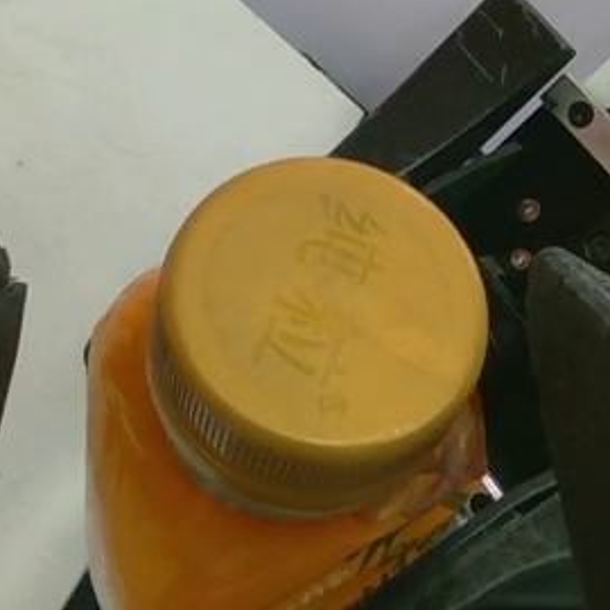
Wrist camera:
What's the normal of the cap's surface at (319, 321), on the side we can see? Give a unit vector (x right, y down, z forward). (0.17, -0.38, -0.91)
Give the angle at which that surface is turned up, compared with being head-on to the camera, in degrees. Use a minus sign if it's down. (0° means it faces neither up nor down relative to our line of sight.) 22
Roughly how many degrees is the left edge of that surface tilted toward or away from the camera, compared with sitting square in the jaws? toward by 10 degrees
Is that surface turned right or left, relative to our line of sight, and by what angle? right by 11 degrees
